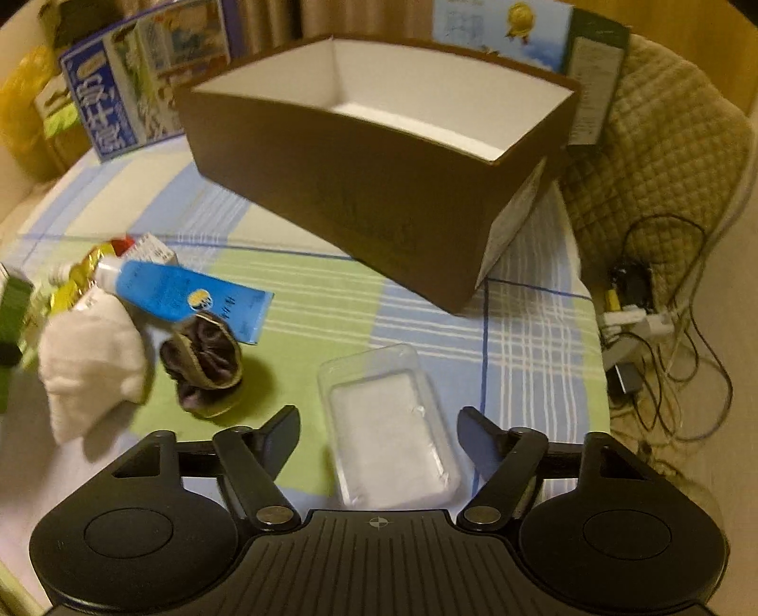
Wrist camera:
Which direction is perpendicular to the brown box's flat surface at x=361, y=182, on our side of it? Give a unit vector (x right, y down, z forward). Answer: x=-0.61, y=0.66, z=-0.44
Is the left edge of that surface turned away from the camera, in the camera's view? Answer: yes
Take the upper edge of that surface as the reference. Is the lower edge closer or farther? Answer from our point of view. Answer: farther
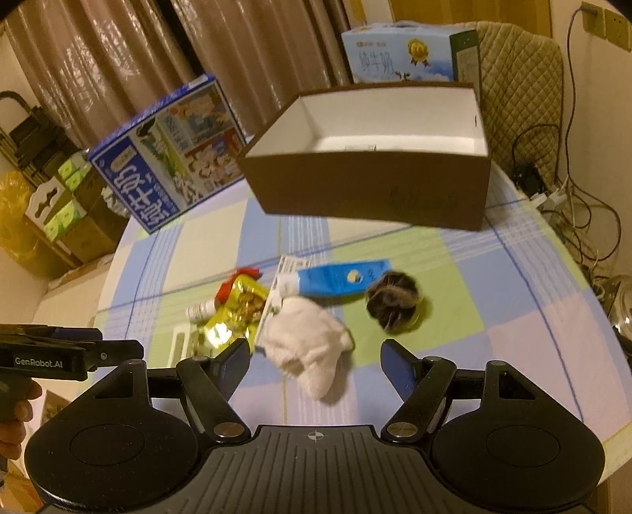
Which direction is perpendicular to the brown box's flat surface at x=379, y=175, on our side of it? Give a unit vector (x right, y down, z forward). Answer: x=-0.33, y=0.80, z=-0.50
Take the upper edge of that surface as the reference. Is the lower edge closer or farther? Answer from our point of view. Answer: farther
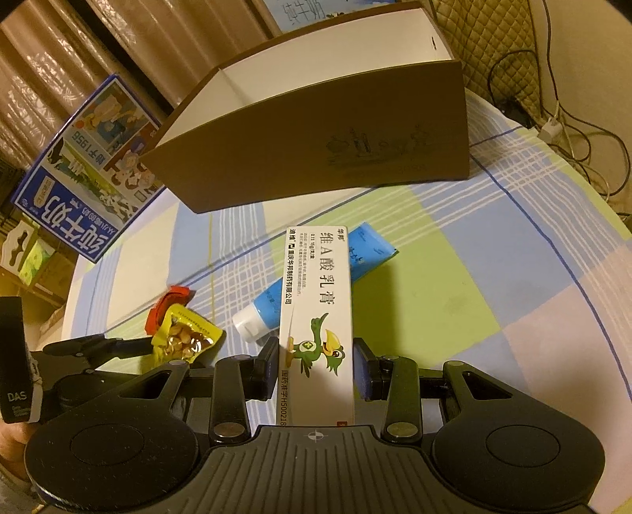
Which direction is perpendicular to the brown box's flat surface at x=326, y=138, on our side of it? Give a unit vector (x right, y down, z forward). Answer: x=-0.17, y=0.88, z=-0.45
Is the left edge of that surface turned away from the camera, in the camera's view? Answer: yes
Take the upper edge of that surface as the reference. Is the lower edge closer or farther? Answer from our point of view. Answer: farther
